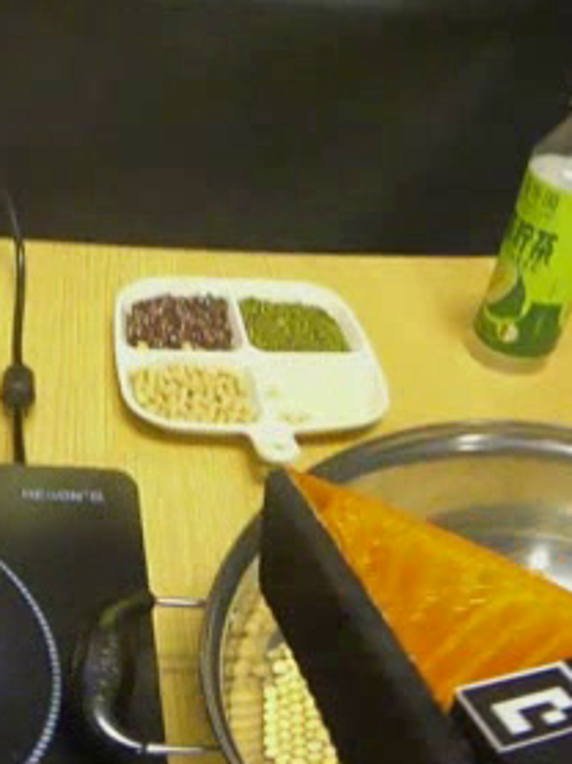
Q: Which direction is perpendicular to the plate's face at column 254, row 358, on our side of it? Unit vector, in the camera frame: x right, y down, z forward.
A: [0.20, -0.74, -0.64]
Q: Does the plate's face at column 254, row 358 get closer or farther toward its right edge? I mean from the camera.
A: farther
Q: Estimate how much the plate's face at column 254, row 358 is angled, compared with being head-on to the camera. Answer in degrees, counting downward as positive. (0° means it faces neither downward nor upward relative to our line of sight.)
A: -51
